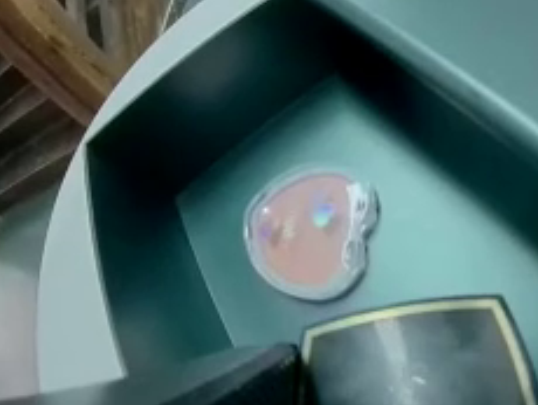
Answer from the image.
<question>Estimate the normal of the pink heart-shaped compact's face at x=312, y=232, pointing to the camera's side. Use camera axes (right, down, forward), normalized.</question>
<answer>[-0.50, -0.31, -0.81]</answer>
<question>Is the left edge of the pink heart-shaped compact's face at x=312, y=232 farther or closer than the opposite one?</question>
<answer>farther</answer>
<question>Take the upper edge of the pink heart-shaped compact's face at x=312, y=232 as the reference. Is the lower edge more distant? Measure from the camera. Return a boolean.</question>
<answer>false</answer>
